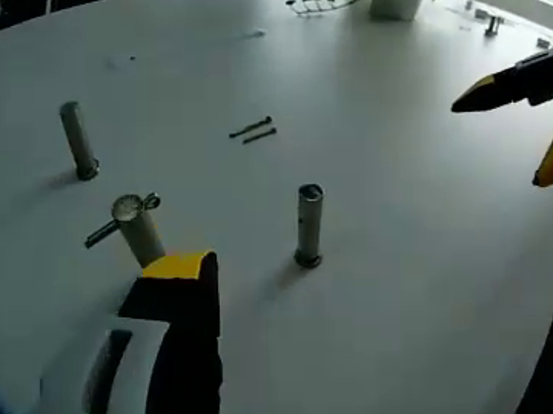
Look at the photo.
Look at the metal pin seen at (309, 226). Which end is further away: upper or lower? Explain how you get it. Ends: lower (307, 267); upper (311, 184)
Axis, upper to lower (right, down, forward): [0.01, 0.69, 0.72]
Result: The lower end.
